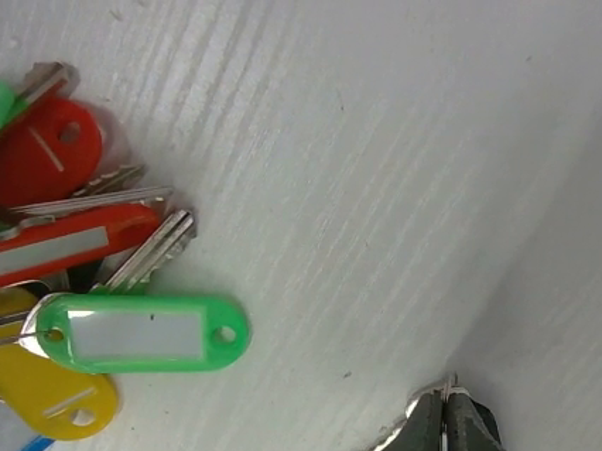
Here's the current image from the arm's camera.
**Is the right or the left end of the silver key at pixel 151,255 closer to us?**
right

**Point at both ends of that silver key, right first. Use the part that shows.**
195,217 and 106,295

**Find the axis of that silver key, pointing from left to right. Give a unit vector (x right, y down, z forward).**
(0.74, -0.65, -0.13)

